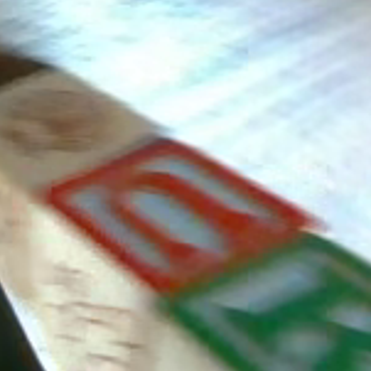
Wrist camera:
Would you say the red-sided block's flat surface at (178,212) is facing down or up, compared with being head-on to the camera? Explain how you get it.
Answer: Normal (right, down, forward): [0.01, -0.80, -0.59]
Result: Up.
